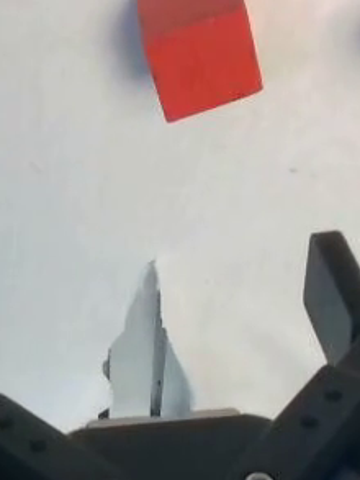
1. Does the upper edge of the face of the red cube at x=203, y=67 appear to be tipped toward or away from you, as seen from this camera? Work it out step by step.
Normal (right, down, forward): x=0.07, y=0.65, z=-0.76
Result: Toward.
